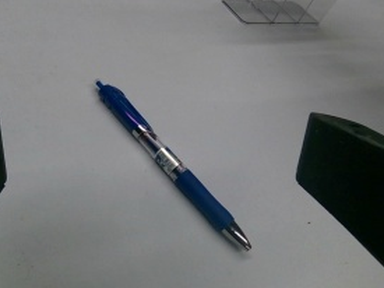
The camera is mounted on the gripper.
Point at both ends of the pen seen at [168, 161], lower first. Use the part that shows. [247, 251] and [97, 81]
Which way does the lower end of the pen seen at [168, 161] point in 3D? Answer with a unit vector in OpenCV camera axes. x=0.66, y=0.69, z=-0.29
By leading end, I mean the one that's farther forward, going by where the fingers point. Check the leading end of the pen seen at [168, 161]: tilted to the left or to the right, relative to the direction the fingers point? to the left
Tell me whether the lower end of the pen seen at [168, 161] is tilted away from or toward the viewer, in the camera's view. toward the viewer
